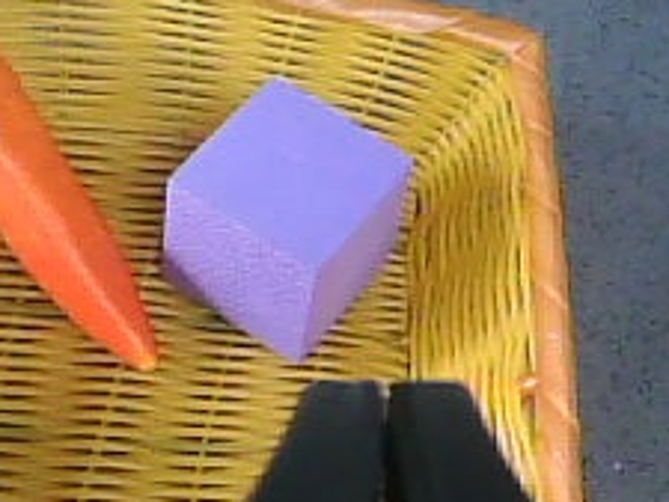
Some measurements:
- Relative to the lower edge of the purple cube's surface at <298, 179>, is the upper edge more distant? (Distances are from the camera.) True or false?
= True.
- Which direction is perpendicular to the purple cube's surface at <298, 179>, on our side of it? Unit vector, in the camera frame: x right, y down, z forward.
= (0.15, -0.56, -0.81)
